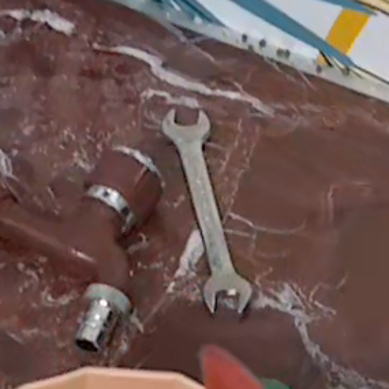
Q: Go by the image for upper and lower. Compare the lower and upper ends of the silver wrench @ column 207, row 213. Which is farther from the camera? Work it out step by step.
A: Ends: lower column 232, row 318; upper column 181, row 108
Axis, upper to lower (right, down, forward): x=0.18, y=0.74, z=-0.65
Result: The upper end.
